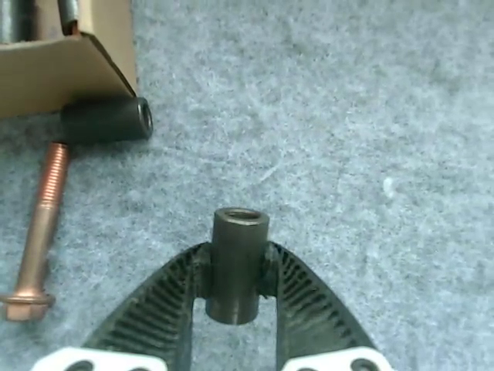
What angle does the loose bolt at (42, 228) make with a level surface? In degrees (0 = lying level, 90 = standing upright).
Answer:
5 degrees
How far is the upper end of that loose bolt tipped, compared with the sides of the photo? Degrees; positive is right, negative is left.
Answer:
12
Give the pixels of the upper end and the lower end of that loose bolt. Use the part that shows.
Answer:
(60, 143) and (23, 321)
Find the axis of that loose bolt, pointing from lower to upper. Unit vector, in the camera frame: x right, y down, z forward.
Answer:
x=0.05, y=-0.96, z=0.28
